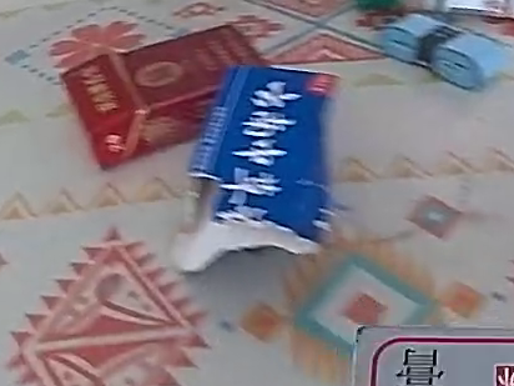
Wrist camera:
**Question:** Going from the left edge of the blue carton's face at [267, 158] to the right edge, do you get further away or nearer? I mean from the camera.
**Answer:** nearer

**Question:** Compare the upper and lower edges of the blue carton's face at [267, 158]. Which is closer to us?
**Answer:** the lower edge

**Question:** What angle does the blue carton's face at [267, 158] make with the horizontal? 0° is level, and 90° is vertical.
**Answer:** 4 degrees

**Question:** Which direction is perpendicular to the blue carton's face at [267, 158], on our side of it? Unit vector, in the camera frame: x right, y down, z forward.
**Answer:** (-0.15, -0.76, -0.64)

